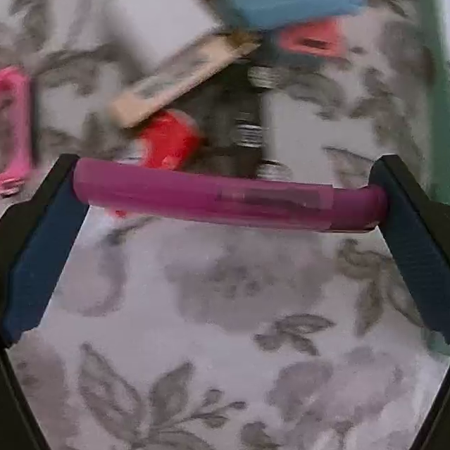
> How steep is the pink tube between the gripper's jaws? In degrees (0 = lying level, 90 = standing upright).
5 degrees.
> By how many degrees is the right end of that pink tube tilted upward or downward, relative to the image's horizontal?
6 degrees downward.
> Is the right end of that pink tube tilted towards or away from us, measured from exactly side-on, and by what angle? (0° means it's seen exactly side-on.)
1 degree away from us.
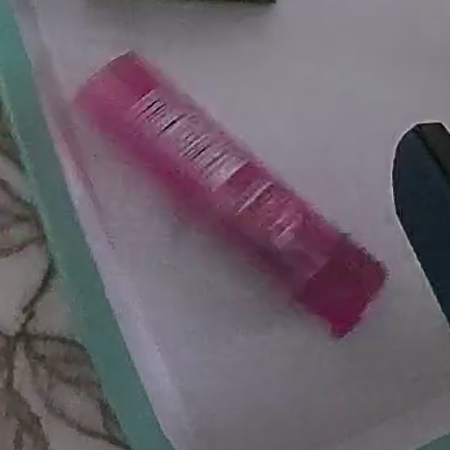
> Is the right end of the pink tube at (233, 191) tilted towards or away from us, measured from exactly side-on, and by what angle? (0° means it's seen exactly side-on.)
6 degrees towards us.
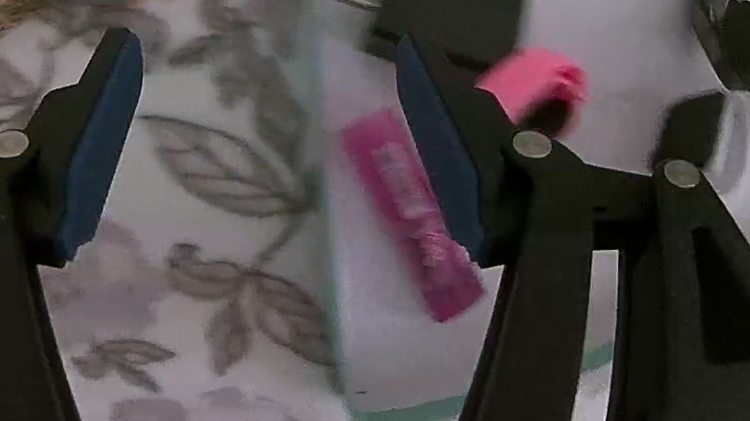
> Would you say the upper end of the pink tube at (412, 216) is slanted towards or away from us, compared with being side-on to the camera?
Towards us.
